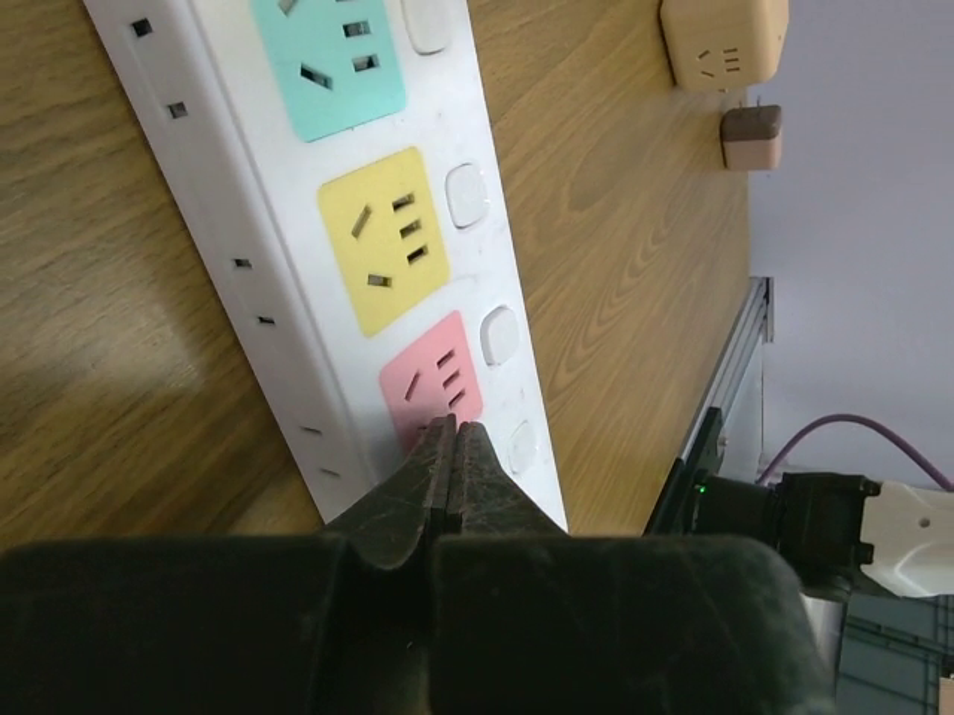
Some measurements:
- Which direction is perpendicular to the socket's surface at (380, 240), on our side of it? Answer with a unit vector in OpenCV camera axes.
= x=0.80, y=0.12, z=-0.59
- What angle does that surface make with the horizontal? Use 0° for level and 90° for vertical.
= 2 degrees
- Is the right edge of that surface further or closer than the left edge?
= further
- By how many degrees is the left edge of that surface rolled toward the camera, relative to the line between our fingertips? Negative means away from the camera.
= 54
